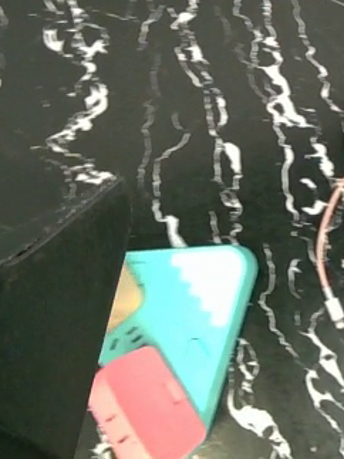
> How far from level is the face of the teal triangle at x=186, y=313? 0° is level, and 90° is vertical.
10 degrees.
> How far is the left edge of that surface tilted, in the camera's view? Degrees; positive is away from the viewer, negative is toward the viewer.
18
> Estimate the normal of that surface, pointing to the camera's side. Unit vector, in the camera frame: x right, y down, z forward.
(-0.34, -0.12, -0.93)
